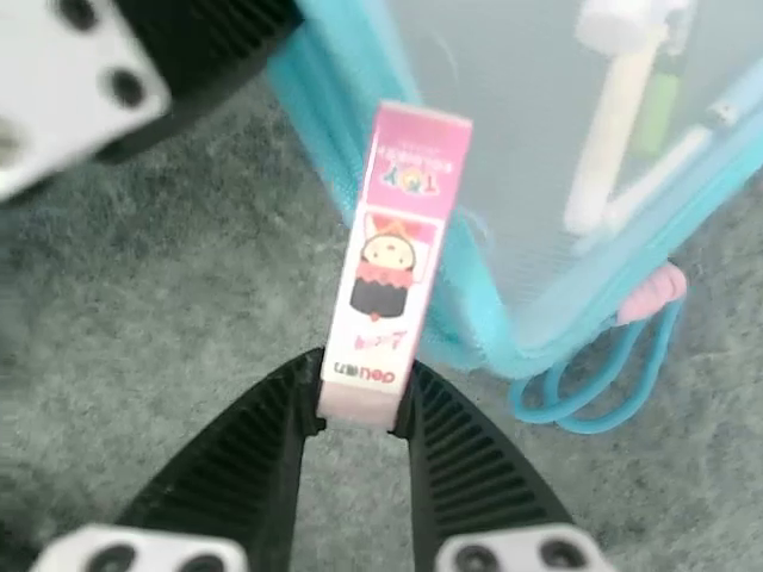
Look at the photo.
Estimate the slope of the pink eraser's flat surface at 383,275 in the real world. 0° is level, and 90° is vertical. 4°.
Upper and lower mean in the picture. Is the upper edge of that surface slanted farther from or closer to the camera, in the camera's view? Closer.
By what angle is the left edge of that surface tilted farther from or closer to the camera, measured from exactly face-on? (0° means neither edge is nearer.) 1° closer.
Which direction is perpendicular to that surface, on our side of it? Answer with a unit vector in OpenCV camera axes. x=0.01, y=0.21, z=-0.98
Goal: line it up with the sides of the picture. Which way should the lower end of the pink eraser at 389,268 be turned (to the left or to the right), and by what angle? Turn it 14° right.
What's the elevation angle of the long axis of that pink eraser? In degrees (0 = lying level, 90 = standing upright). 1°.
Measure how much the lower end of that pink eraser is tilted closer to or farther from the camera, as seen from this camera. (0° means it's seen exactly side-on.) 11° farther.
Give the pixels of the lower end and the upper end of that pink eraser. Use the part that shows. 352,423 and 427,109
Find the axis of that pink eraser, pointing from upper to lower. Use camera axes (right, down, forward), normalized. x=-0.23, y=0.95, z=0.21
